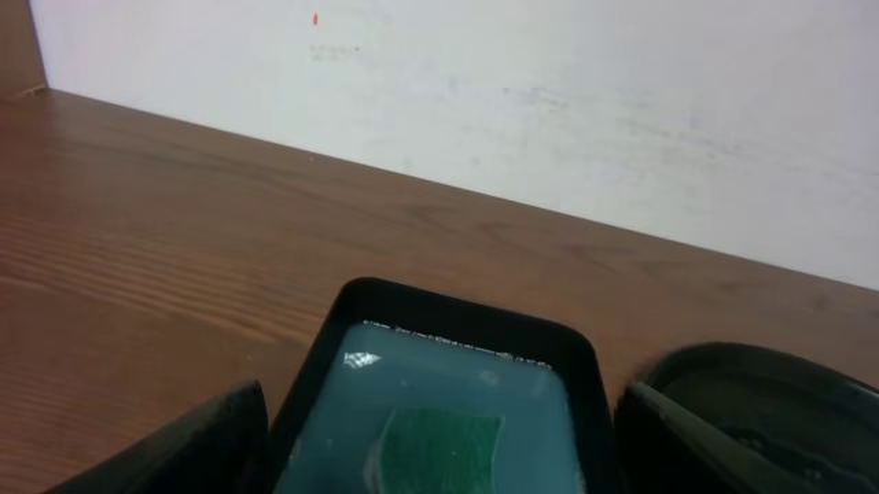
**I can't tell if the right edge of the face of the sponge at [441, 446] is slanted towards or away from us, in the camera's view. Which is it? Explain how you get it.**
Normal (right, down, forward): (0.24, -0.82, -0.52)
Result: Away from us

